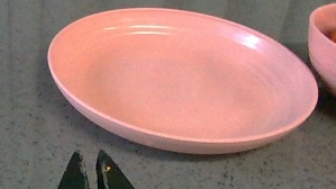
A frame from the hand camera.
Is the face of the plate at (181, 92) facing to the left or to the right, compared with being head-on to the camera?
right

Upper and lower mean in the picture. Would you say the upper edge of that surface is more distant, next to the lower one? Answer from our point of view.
yes

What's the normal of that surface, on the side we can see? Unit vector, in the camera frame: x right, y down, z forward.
[0.15, -0.82, -0.55]

